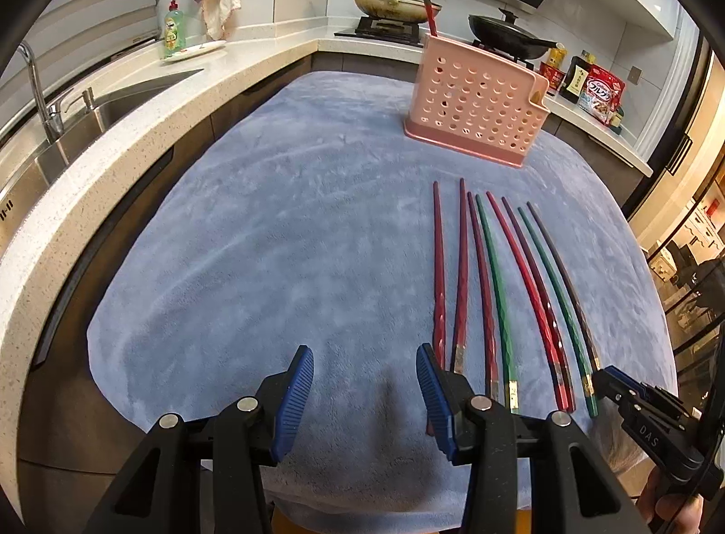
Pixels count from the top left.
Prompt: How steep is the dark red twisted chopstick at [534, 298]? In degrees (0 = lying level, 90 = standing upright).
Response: 0°

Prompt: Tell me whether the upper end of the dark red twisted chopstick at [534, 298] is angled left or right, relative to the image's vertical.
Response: Left

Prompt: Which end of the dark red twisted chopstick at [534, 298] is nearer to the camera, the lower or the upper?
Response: Lower

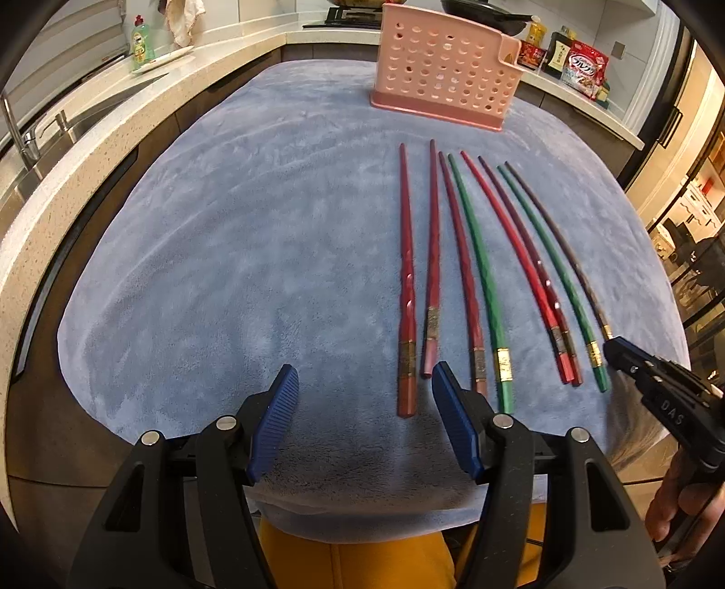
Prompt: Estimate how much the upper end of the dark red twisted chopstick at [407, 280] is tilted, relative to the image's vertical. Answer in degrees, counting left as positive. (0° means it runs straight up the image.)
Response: 1

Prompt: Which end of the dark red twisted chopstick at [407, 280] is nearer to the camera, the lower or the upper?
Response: Lower

